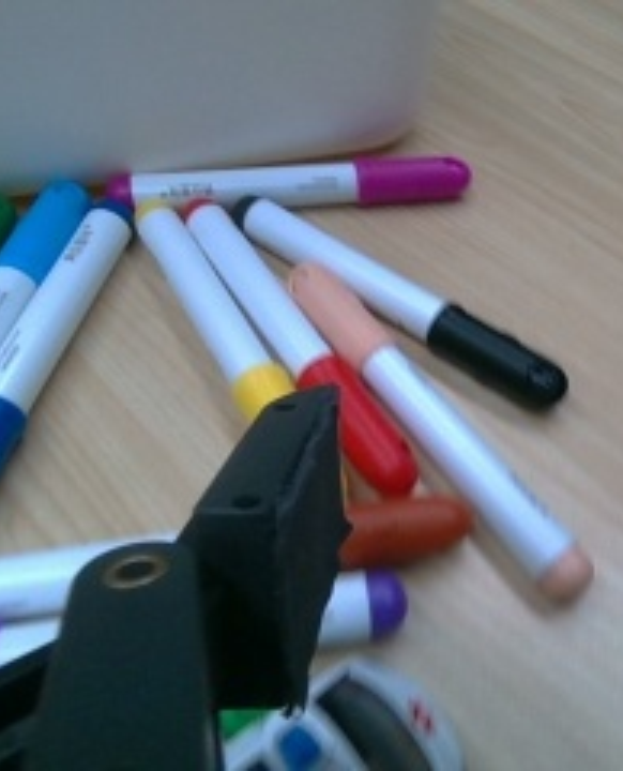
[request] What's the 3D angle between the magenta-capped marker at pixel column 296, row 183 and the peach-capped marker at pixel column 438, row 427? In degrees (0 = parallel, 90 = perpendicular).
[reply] 67 deg
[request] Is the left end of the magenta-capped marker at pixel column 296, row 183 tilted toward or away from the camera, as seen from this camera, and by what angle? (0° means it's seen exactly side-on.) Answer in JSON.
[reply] {"direction": "toward", "degrees": 7}
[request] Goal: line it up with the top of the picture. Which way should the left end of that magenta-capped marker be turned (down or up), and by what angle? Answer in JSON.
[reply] {"turn": "up", "degrees": 2}
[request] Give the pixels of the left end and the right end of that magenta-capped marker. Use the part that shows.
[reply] column 106, row 189 and column 470, row 178
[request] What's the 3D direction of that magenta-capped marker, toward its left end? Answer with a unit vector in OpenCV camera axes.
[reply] (-0.99, 0.11, -0.10)
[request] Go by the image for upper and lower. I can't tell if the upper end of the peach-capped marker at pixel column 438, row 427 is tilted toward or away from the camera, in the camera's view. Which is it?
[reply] away
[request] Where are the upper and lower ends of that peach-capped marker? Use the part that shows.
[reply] column 297, row 267 and column 582, row 590
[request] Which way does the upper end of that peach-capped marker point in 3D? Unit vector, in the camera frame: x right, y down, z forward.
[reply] (-0.53, -0.67, 0.52)
